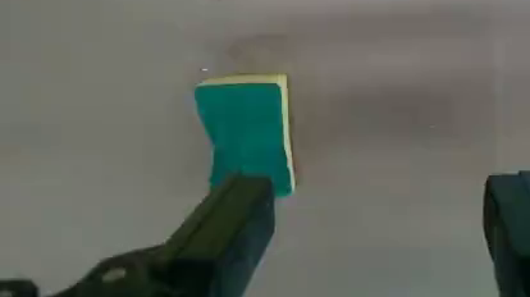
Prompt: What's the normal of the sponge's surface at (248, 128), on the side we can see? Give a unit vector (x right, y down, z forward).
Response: (-0.19, 0.45, -0.87)

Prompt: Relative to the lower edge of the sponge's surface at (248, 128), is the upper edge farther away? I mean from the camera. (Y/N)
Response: N

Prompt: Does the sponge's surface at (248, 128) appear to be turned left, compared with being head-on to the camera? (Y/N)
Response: Y

